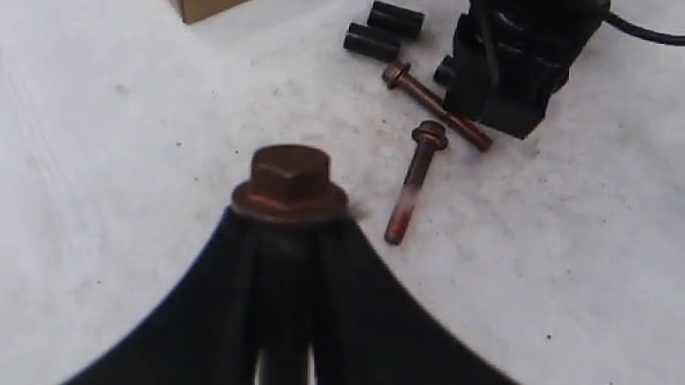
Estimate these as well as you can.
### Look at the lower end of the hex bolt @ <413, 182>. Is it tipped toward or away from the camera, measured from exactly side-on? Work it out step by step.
Ends: lower <390, 244>; upper <437, 122>
Axis, upper to lower (right, down, forward): [-0.39, 0.85, -0.37]
Result: toward

